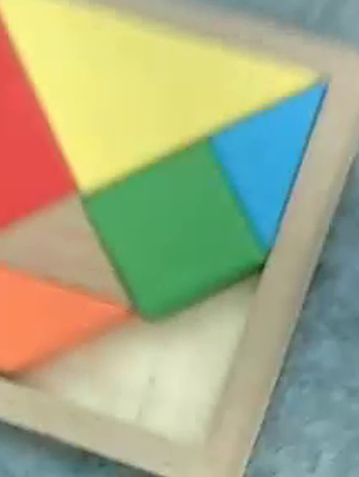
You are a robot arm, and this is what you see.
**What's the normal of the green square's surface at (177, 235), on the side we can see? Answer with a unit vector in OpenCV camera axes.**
(-0.40, -0.23, -0.89)

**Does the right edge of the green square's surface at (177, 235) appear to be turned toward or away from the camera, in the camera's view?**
toward the camera

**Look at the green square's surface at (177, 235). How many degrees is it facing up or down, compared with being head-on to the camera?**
15° up

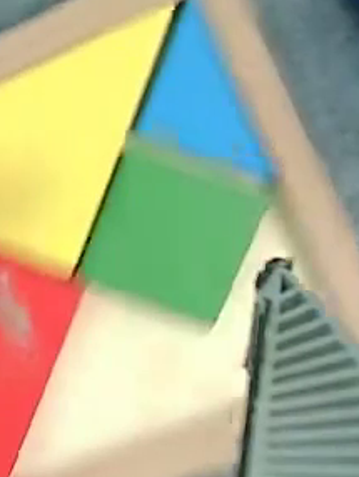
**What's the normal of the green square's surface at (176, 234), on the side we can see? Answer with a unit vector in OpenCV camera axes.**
(0.12, 0.23, -0.97)

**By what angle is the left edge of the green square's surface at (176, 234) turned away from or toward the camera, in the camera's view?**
7° toward the camera

